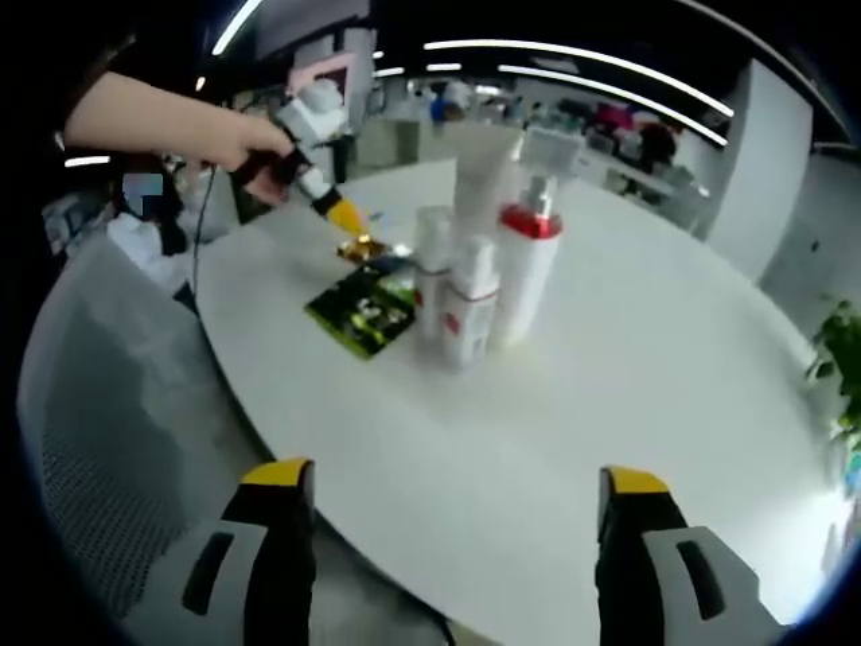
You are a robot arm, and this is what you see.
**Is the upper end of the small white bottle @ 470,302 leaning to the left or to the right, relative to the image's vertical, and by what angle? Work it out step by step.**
Ends: upper 478,235; lower 462,368
Result: right by 7 degrees

